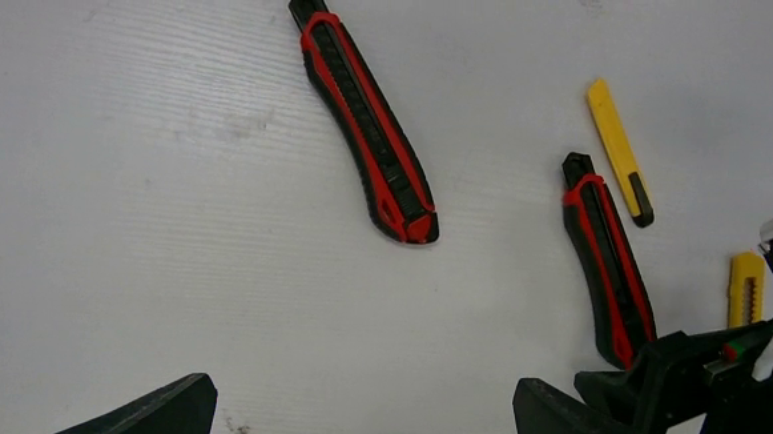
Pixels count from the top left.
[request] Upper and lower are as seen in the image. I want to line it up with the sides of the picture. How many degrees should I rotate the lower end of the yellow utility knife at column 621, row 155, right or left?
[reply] turn it left by 20°
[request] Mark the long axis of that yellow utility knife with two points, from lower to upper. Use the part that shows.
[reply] column 647, row 226 and column 594, row 81
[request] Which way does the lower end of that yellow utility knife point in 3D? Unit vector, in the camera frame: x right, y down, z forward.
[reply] (0.45, 0.89, 0.06)
